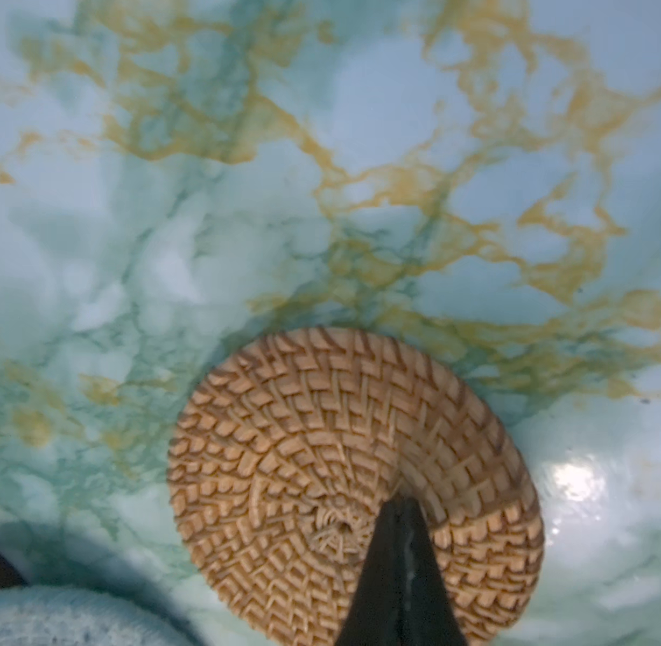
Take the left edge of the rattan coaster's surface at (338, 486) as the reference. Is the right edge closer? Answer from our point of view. yes
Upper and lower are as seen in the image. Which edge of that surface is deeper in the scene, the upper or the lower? lower
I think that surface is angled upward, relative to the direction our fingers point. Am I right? yes
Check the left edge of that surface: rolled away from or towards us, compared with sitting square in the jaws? away
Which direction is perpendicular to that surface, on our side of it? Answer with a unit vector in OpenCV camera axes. (-0.30, 0.23, -0.93)
